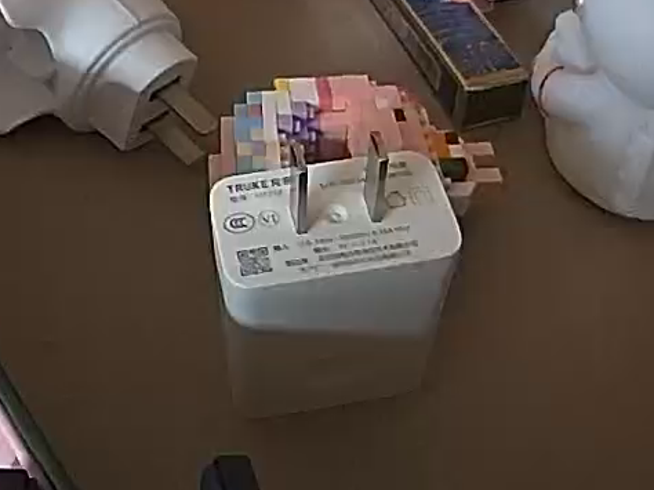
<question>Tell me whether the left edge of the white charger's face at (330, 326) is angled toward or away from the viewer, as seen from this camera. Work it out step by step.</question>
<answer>Normal (right, down, forward): x=0.23, y=0.76, z=-0.61
Result: toward the viewer</answer>
